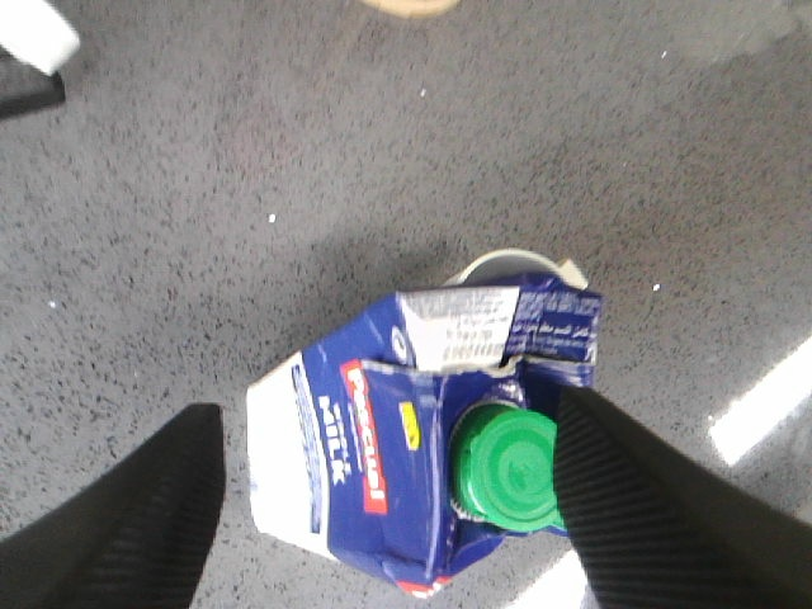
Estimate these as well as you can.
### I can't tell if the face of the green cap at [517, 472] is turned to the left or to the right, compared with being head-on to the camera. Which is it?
To the right

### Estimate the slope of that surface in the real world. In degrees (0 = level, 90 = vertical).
4°

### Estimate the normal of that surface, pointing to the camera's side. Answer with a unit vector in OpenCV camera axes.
[0.31, -0.20, -0.93]

